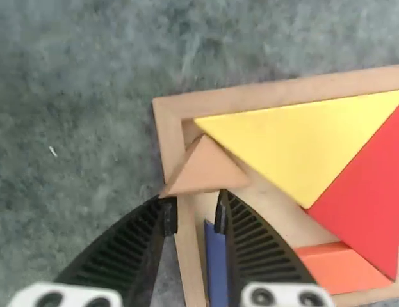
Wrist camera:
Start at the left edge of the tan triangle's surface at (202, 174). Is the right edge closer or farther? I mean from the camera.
farther
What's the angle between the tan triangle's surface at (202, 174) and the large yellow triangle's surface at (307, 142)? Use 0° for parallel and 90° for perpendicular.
24 deg
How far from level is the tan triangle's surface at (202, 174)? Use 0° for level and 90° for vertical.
24 deg
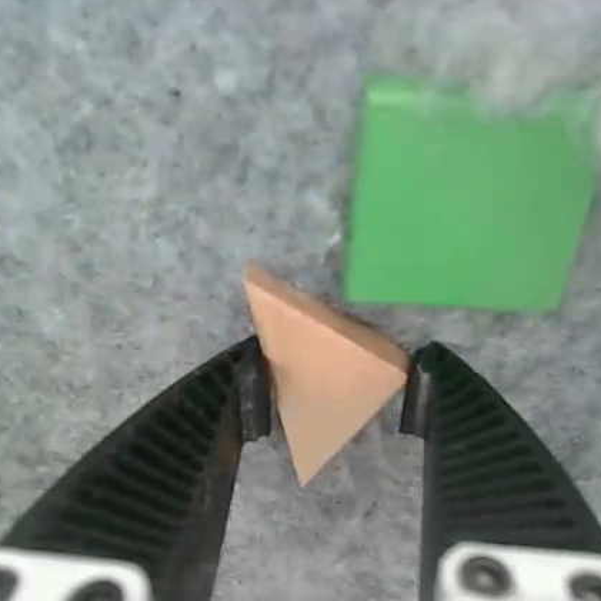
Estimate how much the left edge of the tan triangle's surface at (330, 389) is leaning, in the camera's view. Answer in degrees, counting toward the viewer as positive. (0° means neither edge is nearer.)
-10
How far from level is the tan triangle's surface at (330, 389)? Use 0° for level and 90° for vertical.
10 deg
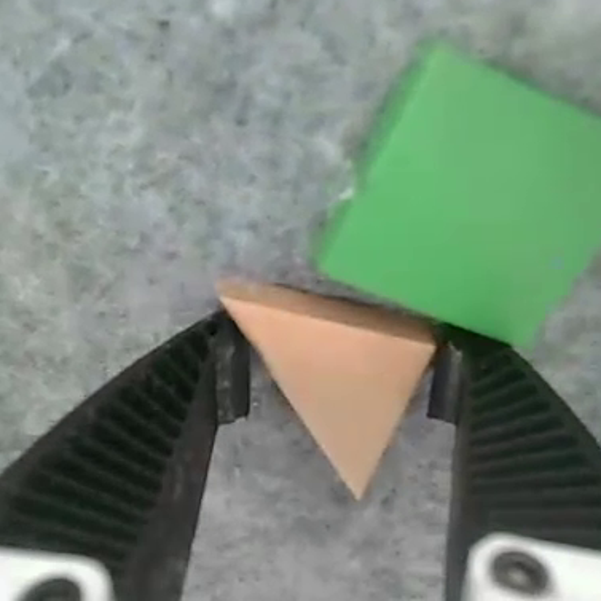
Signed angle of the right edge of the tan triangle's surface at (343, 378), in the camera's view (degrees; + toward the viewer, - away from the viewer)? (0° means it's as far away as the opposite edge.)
-4
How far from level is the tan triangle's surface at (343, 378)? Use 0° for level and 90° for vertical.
1 deg
